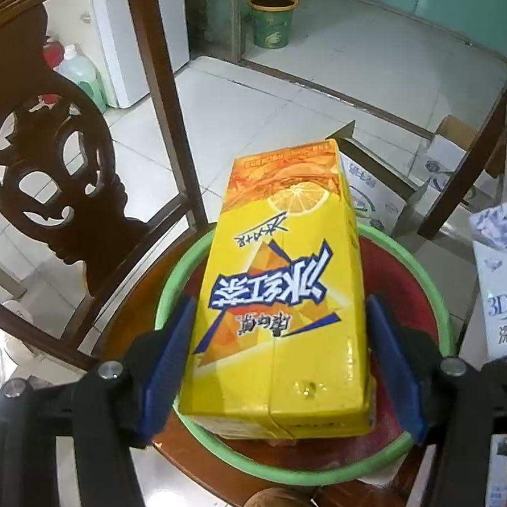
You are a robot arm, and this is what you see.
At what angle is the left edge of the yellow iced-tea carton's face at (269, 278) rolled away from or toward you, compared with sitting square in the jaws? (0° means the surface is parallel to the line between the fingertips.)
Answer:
Away by 17 deg
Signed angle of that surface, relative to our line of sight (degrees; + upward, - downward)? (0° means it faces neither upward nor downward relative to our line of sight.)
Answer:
37
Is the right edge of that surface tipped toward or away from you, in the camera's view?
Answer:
Toward
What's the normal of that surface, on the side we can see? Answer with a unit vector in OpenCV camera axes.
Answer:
(-0.33, -0.62, -0.71)
